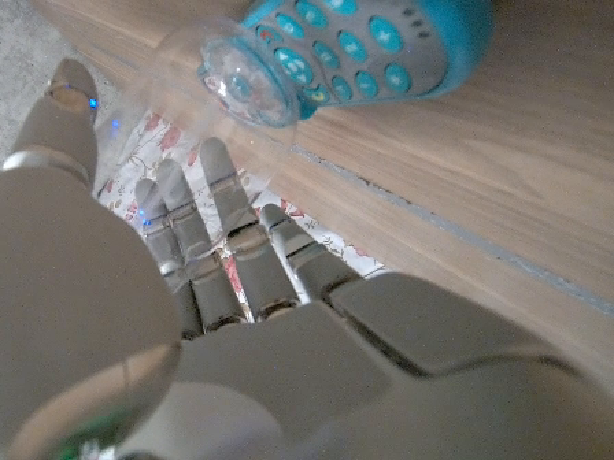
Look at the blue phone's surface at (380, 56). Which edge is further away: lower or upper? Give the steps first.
Normal (right, down, forward): (-0.61, 0.79, -0.11)
Result: lower
